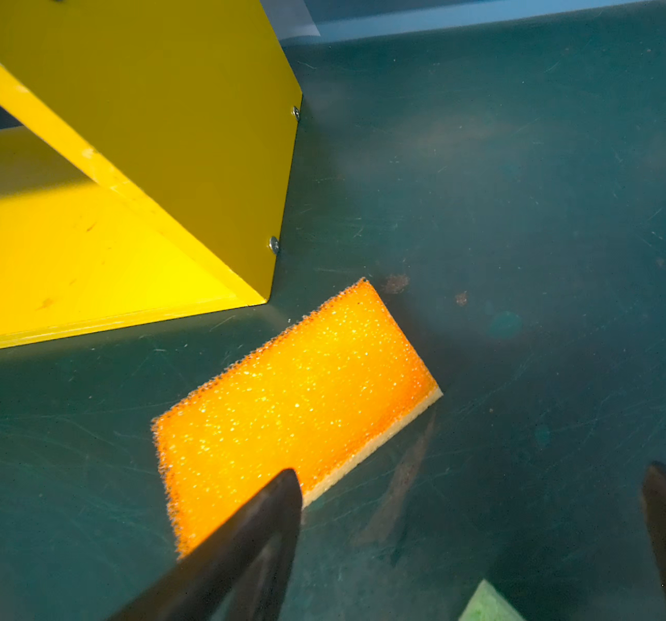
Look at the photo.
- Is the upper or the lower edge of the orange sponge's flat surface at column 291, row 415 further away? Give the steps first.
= Normal (right, down, forward): (-0.38, -0.42, -0.83)
Result: Upper
